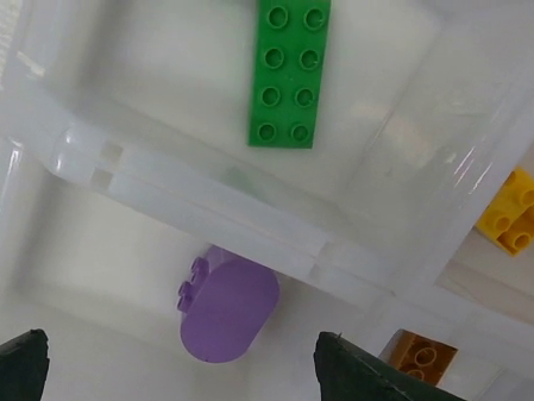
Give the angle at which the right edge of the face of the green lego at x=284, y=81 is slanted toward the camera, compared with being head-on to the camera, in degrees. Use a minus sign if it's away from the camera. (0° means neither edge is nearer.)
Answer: -8
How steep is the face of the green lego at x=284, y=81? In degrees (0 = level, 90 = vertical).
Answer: 3 degrees.
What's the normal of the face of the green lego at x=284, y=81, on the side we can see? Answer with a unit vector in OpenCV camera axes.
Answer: [0.10, 0.25, -0.96]
